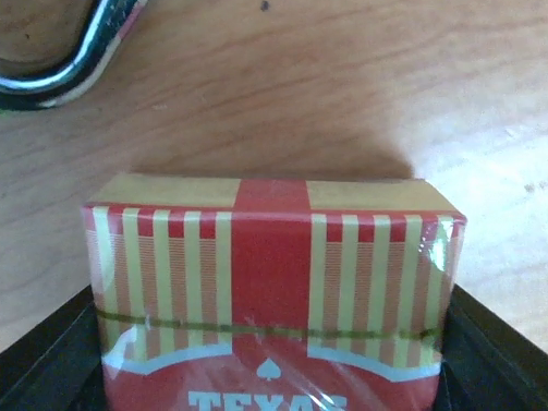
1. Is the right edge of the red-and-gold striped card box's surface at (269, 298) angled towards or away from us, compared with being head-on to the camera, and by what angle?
2 degrees towards us
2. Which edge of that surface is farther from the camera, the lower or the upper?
the lower edge
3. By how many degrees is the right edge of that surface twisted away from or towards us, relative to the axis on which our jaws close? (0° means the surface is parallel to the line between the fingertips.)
2 degrees towards us
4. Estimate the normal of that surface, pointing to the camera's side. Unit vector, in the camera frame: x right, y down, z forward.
(-0.02, 0.32, -0.95)
